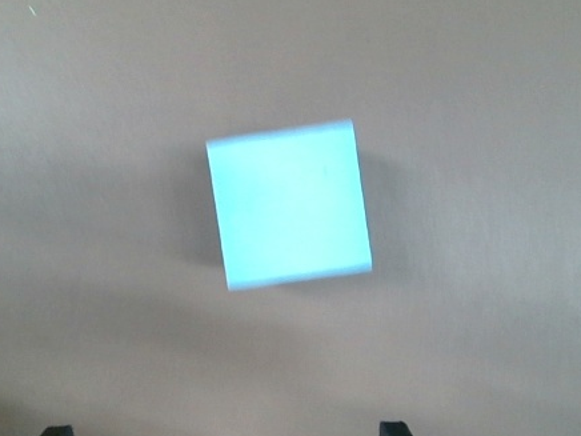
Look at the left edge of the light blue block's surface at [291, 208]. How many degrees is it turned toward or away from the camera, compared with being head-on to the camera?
1° away
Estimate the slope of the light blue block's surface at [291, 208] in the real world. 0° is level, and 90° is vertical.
1°
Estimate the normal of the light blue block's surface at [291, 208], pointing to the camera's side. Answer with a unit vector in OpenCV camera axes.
[-0.01, 0.01, -1.00]
